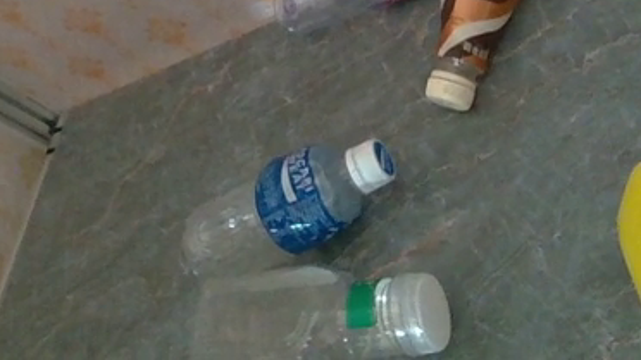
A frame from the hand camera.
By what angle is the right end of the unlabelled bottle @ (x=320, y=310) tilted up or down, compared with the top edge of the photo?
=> Down by 1°
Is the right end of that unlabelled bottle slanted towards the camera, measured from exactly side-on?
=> Yes
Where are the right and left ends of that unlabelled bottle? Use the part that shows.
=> (x=449, y=312) and (x=195, y=306)
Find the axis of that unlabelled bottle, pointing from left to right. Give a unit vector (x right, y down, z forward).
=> x=0.81, y=-0.09, z=-0.57
